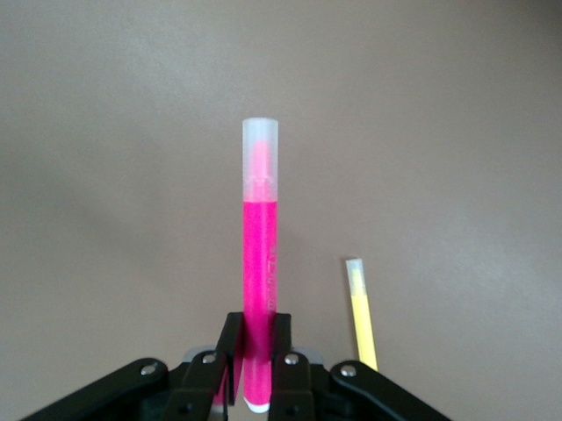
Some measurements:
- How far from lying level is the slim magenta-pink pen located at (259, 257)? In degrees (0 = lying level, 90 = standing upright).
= 2 degrees
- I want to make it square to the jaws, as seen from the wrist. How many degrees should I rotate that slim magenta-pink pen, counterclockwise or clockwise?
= Turn it 2 degrees counterclockwise
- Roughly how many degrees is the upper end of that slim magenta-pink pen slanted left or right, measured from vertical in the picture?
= 1 degree right
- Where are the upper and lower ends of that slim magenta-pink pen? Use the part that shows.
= (261, 118) and (257, 412)
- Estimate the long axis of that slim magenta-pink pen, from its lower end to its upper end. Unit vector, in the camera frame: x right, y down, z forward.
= x=0.02, y=-1.00, z=-0.06
